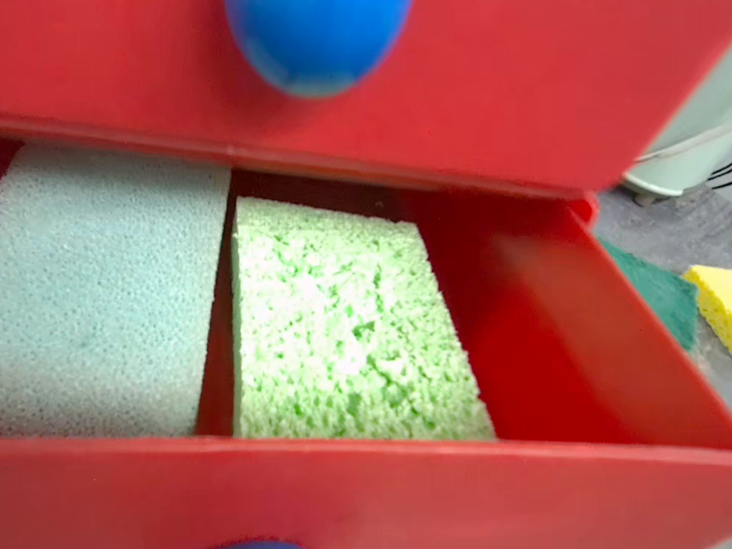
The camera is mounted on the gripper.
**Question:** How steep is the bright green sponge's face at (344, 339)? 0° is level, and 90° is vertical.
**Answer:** 5 deg

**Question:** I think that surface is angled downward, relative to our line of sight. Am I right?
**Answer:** no

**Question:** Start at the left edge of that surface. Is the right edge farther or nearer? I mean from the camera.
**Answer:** farther

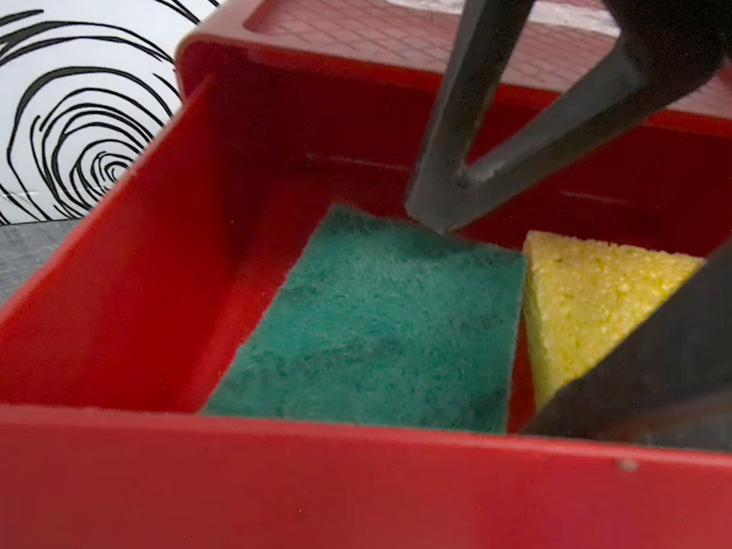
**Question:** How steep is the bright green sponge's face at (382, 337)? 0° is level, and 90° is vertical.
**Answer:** 3 deg

